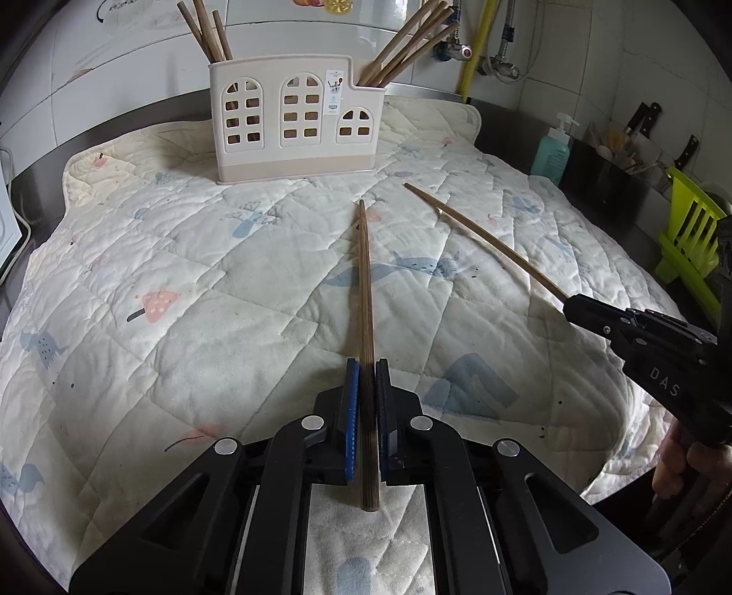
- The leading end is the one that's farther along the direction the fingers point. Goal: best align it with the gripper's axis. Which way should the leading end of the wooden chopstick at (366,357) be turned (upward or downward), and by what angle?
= Turn it down by 29 degrees
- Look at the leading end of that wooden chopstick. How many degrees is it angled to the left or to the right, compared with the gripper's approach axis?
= Left by 1 degree
